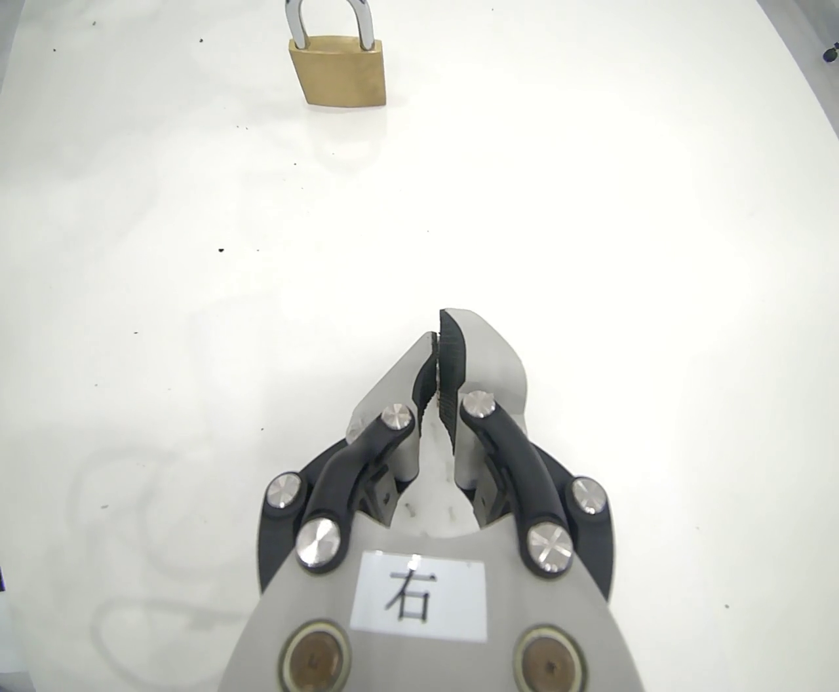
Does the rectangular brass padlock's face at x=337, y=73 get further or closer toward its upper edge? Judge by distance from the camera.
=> closer
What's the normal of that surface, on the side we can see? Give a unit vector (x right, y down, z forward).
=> (0.02, 0.98, -0.22)
